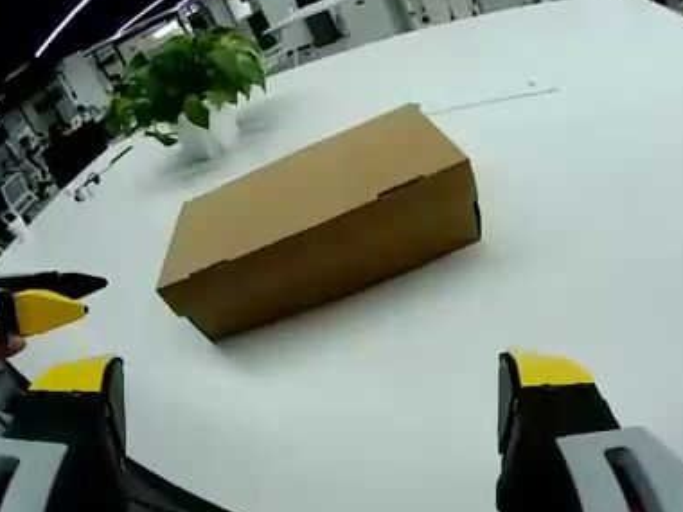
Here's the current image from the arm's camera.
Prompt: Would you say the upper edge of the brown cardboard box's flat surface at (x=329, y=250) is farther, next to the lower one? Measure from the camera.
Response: No

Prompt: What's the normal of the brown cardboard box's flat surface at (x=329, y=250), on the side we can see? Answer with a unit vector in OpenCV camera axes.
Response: [0.16, 0.65, -0.74]

